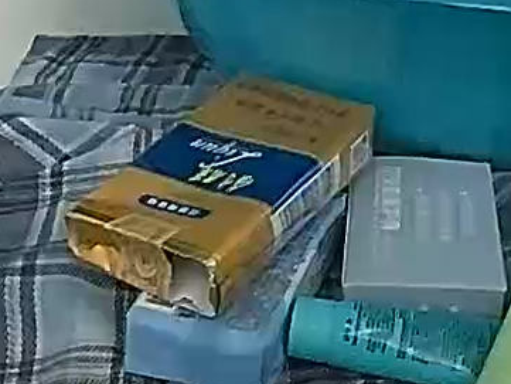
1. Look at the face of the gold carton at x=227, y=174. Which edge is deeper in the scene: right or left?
The left edge.
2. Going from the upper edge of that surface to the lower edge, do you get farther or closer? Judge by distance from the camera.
Closer.
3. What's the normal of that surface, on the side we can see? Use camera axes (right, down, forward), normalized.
[-0.15, -0.81, -0.57]
